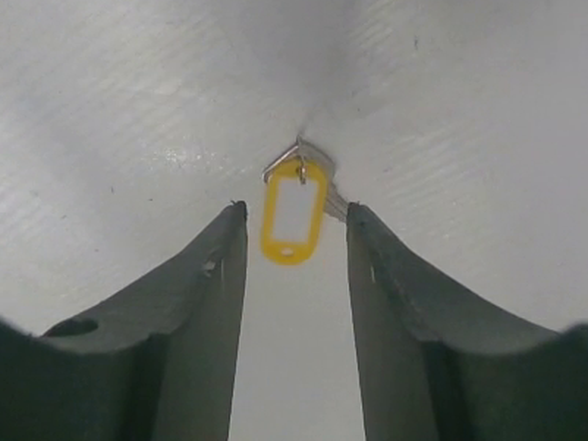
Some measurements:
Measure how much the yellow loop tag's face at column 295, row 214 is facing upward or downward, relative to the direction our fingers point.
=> Up by 22°.
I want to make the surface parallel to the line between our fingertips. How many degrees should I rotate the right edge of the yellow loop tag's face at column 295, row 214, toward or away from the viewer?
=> 0°.
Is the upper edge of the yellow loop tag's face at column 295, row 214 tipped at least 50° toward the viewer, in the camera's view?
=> Nope.
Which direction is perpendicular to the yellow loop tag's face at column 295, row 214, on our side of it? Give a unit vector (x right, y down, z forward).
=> (-0.02, 0.58, -0.82)
